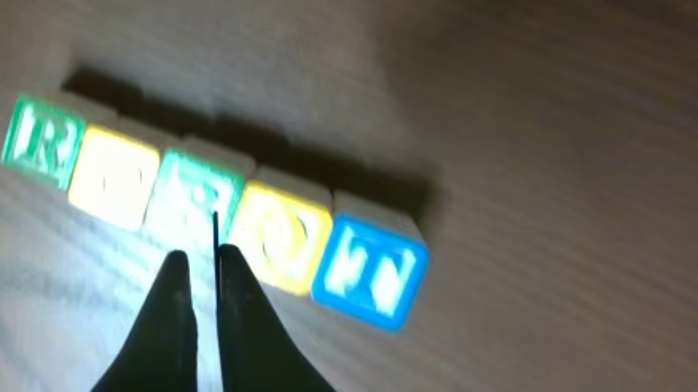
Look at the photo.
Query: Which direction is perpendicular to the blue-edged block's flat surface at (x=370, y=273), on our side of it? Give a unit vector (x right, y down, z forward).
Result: x=0.04, y=0.24, z=-0.97
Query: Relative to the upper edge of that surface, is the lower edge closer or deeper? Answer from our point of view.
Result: Deeper.
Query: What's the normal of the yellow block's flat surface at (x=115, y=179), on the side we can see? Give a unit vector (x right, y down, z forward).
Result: x=0.03, y=0.25, z=-0.97
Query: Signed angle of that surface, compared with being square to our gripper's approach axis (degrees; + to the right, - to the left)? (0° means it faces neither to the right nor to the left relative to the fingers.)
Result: -15
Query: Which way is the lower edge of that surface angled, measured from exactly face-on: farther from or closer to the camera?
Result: Farther.
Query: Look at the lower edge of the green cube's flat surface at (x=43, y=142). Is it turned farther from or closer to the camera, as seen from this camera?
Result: Farther.
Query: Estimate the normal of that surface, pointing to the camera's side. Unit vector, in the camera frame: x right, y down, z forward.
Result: x=0.04, y=0.24, z=-0.97
